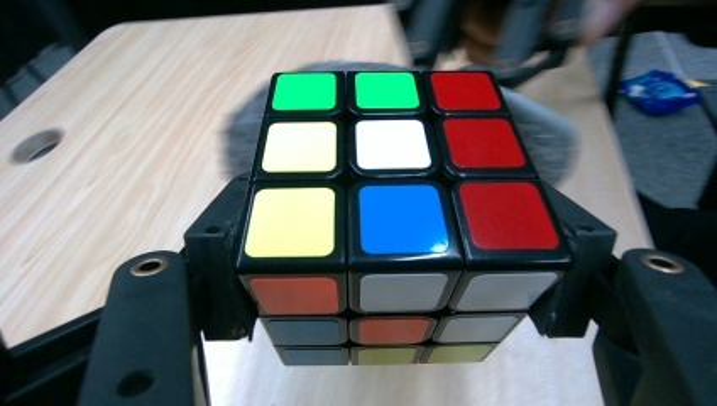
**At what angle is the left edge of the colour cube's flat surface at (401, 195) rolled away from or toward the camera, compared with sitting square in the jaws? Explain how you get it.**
Normal (right, down, forward): x=0.01, y=-0.51, z=-0.86
Line between the fingertips: x=1.00, y=0.00, z=0.00
Result: toward by 1 deg

